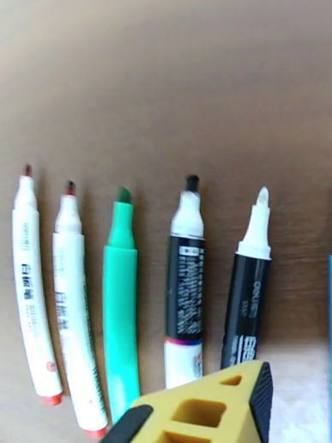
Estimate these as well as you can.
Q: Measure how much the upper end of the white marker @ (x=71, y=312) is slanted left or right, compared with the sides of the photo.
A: 7° left
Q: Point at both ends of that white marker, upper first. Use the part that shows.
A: (x=69, y=181) and (x=98, y=439)
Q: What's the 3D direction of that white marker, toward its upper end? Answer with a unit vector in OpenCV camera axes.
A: (0.00, -0.99, 0.11)
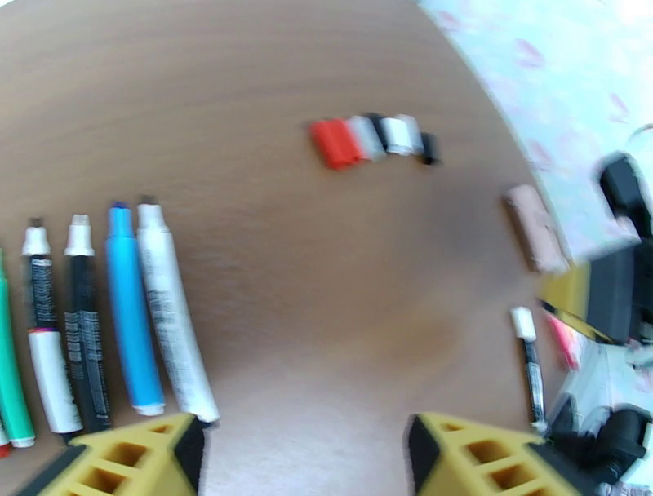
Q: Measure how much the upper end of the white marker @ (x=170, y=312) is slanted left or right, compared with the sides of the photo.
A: 14° left
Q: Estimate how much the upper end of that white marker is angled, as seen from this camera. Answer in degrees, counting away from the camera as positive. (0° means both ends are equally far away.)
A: 9
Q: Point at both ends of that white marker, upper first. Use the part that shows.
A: (x=147, y=196) and (x=204, y=424)
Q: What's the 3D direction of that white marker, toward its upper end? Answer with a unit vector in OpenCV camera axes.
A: (-0.31, -0.93, 0.20)
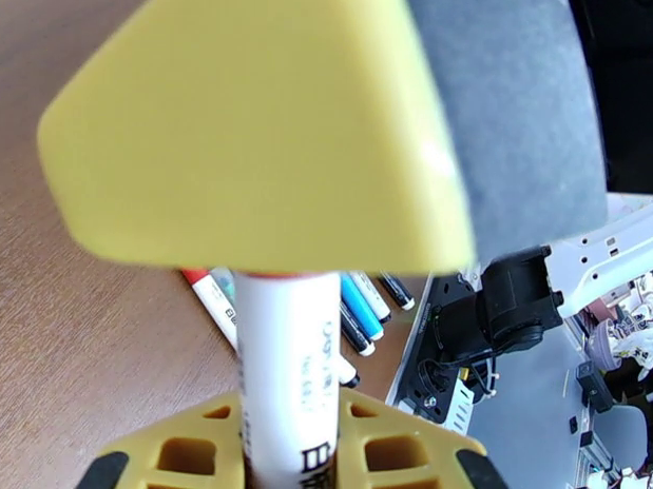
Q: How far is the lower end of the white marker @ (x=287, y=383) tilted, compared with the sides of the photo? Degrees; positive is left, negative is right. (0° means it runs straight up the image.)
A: 2
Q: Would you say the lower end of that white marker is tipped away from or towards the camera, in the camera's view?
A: Away from the camera
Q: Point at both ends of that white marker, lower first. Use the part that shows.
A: (x=284, y=488) and (x=290, y=273)
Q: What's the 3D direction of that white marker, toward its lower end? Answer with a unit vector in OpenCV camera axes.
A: (-0.05, 0.96, 0.27)
